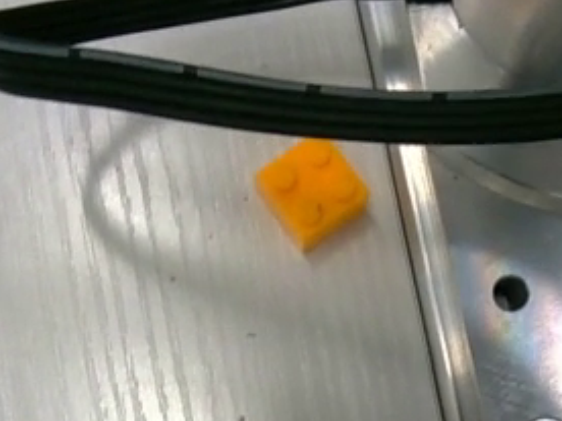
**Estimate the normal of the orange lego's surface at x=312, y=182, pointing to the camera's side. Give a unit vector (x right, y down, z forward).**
(-0.16, -0.18, -0.97)

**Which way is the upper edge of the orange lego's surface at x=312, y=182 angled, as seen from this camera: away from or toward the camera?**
away

